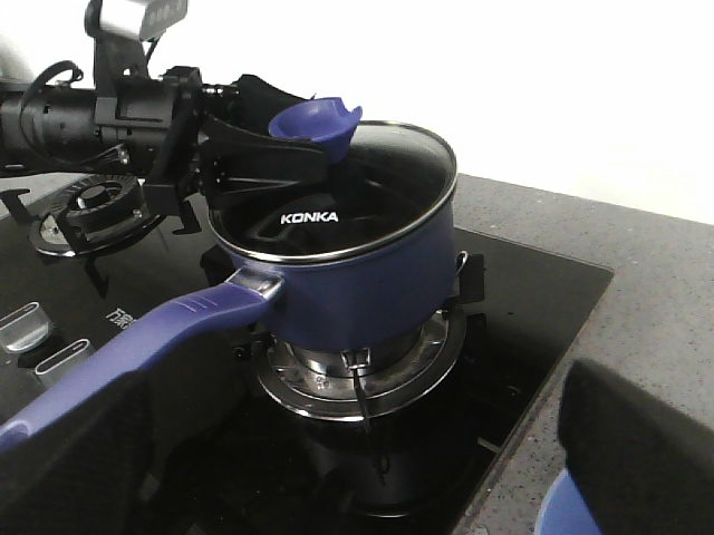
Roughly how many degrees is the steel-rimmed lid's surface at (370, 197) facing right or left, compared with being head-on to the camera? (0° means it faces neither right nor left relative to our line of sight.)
left by 3°
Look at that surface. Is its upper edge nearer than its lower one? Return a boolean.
false
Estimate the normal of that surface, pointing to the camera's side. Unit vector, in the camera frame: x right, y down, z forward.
[-0.04, -0.71, -0.70]
